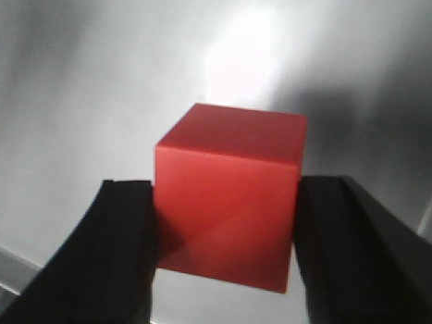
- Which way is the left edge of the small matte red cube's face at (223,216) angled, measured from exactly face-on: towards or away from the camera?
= Away from the camera.
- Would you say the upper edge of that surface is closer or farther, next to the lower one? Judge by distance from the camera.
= Closer.
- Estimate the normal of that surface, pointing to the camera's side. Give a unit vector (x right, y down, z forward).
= (-0.16, 0.39, -0.91)
